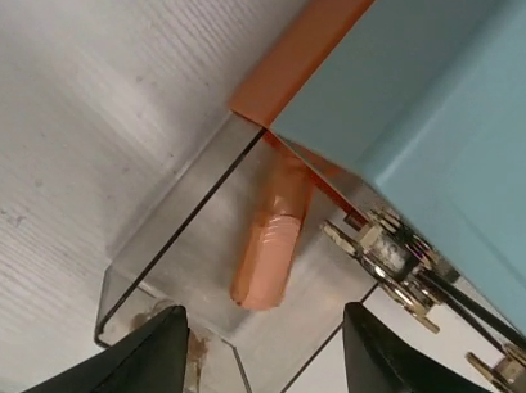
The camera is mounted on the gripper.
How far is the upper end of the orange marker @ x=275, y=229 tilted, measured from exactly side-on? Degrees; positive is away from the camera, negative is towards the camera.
-9
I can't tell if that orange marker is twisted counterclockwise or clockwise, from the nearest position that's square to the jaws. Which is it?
Clockwise
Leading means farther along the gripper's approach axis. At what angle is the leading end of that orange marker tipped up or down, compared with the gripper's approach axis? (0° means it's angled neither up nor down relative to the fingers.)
51 deg up
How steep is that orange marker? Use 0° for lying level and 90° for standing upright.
5 deg
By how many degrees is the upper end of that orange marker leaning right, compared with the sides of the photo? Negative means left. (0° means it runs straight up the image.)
16
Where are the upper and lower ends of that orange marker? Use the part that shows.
x=298, y=148 and x=252, y=310
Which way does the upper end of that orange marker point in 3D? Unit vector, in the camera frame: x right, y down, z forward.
x=0.26, y=-0.96, z=-0.10
